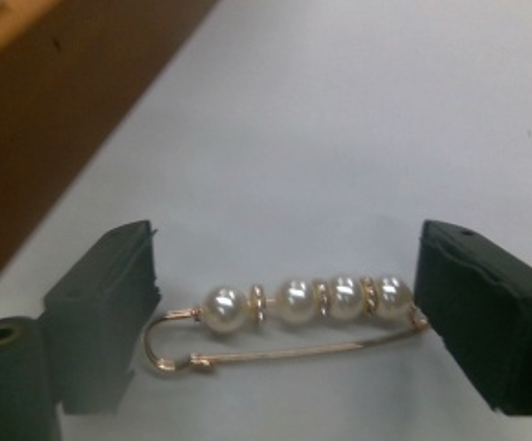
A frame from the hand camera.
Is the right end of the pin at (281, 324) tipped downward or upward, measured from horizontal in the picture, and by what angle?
9 deg upward
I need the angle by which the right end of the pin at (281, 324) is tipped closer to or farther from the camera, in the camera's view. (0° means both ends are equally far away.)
8 deg farther from the camera
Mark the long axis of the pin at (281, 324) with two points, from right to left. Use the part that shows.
(423, 302) and (143, 344)
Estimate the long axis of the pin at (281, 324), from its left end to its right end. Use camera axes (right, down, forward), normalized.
[0.98, -0.13, 0.12]
